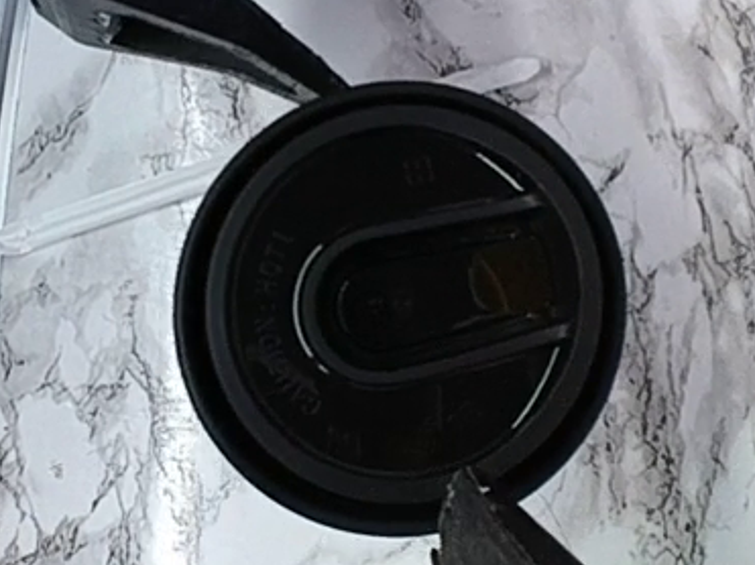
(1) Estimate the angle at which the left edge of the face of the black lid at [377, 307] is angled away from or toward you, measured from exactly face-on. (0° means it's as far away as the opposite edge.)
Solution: Toward me by 6°.
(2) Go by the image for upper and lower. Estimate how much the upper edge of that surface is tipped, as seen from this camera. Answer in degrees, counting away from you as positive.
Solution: 6
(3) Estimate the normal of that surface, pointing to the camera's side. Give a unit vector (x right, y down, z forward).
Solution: (0.11, -0.14, -0.98)
